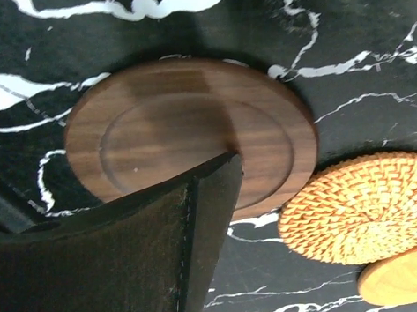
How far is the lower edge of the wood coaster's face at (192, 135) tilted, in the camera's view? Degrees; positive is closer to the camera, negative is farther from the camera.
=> -45
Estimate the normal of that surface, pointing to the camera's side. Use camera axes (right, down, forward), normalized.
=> (-0.06, 0.74, -0.67)
